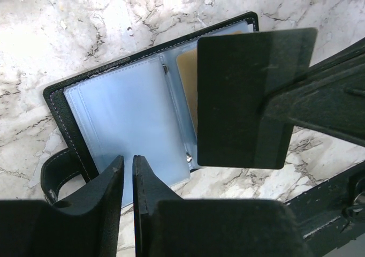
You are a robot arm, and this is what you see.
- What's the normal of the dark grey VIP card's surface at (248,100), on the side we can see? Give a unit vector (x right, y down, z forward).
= x=-0.04, y=0.47, z=-0.88
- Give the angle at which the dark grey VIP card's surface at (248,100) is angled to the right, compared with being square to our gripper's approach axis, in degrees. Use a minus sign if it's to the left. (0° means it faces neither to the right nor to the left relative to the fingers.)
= -13
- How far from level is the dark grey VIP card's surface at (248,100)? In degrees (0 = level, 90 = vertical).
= 33 degrees
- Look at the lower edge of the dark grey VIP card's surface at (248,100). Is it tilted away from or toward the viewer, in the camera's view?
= Away
